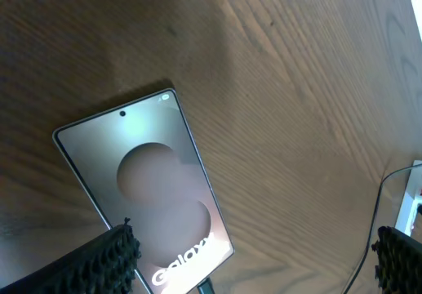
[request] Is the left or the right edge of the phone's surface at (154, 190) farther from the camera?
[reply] right
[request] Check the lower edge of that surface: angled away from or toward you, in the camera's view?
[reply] away
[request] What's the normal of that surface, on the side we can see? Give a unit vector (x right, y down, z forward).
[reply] x=0.55, y=0.15, z=-0.83
